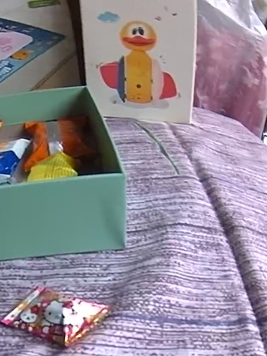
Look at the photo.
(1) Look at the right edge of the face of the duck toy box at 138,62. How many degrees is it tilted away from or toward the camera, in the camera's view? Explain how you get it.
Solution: Normal (right, down, forward): (-0.08, 0.46, -0.88)
Result: toward the camera by 3 degrees
